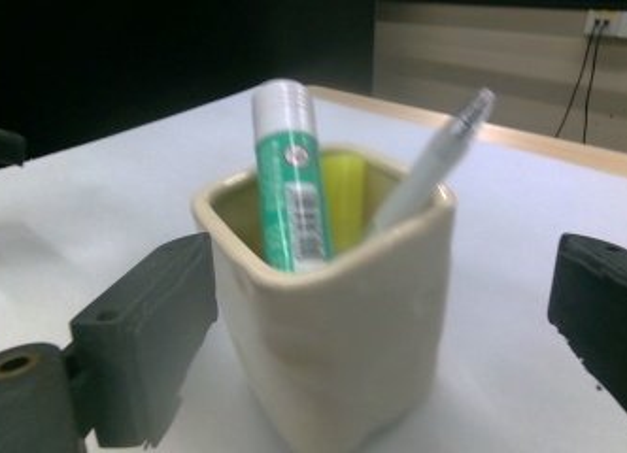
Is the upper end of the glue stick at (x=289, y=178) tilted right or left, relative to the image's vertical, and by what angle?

5° left.

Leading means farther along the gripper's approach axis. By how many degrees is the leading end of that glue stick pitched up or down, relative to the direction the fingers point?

52° up.

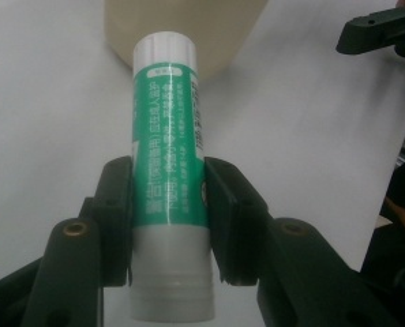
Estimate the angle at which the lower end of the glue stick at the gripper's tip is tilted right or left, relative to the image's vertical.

1° right.

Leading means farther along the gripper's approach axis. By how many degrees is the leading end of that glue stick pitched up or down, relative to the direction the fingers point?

53° up.

